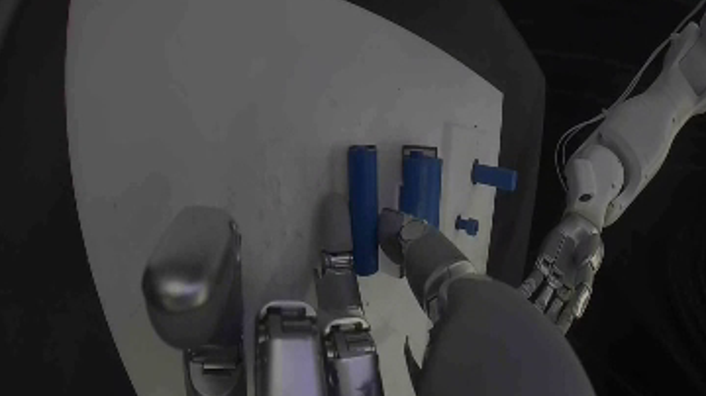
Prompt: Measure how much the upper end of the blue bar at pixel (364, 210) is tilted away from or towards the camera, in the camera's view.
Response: Towards by 12°

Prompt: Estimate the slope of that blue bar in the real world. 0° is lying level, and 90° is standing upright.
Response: 1°

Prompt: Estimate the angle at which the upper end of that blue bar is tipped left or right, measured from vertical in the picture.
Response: Left by 3°

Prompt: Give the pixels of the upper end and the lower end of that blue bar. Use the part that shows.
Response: (361, 145) and (368, 275)

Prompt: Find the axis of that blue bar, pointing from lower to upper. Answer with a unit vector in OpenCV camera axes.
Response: [-0.07, -0.99, -0.15]

